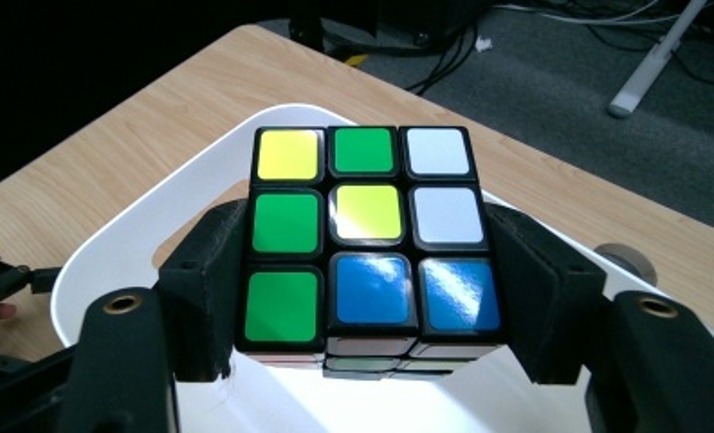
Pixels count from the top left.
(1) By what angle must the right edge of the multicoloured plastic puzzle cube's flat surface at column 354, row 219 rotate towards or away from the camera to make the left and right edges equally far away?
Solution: turn it 3 deg towards the camera
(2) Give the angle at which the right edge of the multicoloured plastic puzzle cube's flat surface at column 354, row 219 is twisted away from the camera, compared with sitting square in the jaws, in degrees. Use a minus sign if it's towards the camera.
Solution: -1
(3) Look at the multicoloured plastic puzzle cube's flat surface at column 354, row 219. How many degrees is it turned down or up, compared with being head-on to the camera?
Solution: 28 deg up
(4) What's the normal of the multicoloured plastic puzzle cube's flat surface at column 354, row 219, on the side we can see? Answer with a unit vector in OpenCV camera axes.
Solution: x=0.05, y=-0.47, z=-0.88
